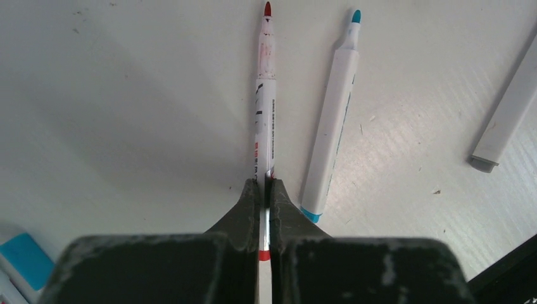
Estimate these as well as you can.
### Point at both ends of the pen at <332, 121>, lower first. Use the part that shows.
<309, 221> and <359, 10>

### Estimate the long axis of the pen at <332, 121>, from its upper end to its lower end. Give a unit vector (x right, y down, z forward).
(-0.19, 0.96, 0.21)

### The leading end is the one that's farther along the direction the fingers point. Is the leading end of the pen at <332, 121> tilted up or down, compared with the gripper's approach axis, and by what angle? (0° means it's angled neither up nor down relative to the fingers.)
52° up

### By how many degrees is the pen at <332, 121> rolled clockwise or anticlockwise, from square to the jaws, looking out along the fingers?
14° clockwise

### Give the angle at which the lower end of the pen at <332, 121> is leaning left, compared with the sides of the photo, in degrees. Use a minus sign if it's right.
13

